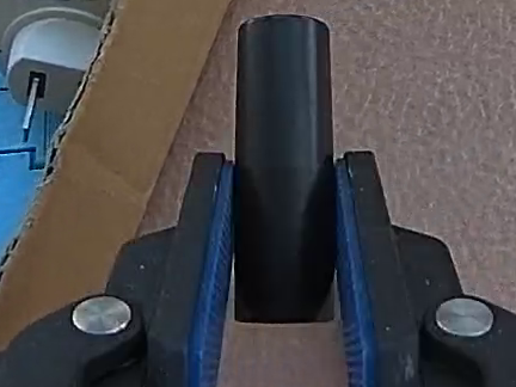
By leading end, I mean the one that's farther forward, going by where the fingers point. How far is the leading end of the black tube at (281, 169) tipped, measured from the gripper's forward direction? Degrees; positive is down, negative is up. -52
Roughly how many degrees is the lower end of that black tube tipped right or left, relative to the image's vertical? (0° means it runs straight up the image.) Right by 1°
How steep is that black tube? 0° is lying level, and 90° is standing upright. 8°
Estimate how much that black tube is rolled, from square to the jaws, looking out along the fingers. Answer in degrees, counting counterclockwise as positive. 2
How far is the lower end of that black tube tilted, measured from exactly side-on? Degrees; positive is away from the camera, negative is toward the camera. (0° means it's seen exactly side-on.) -9
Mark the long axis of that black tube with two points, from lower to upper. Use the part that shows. (285, 323) and (277, 14)
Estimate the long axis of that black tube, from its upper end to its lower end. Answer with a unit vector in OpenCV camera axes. [0.02, 0.99, -0.11]
